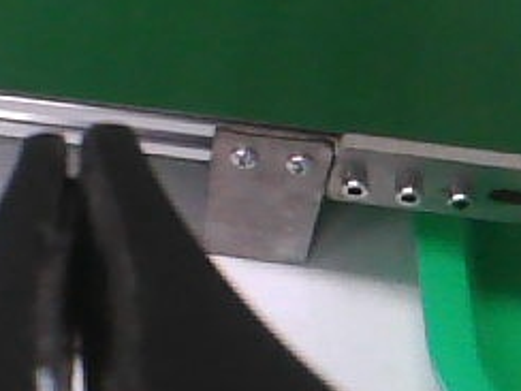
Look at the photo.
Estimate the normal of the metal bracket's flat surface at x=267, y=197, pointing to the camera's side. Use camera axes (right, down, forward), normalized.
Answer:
x=-0.05, y=0.86, z=-0.50
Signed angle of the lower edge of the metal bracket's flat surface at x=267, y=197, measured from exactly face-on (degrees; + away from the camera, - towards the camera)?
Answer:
60
